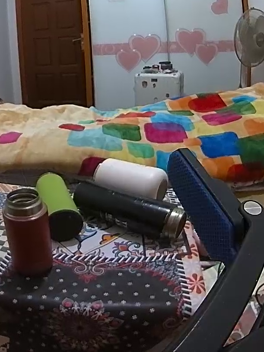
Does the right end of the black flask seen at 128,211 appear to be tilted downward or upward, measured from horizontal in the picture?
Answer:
down
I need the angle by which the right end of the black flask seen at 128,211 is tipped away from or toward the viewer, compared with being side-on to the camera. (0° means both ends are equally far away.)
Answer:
23° toward
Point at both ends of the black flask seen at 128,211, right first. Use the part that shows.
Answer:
183,229 and 73,190
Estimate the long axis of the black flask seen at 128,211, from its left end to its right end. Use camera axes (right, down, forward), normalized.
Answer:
(0.87, 0.27, -0.41)
